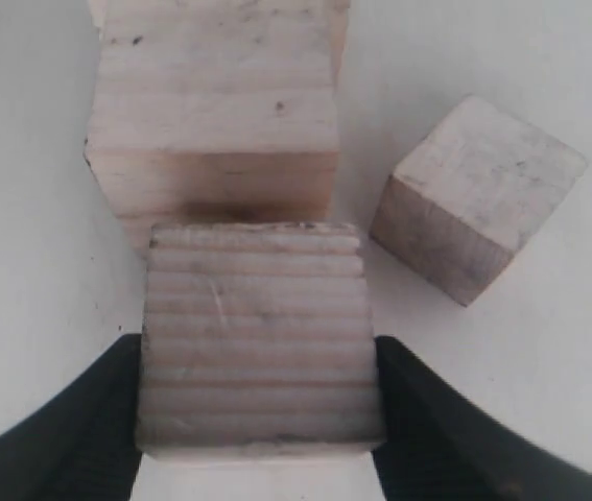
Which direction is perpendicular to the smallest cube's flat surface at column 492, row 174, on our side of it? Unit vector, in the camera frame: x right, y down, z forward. x=0.01, y=-0.45, z=-0.90
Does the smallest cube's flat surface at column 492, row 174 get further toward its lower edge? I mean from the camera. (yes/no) No.
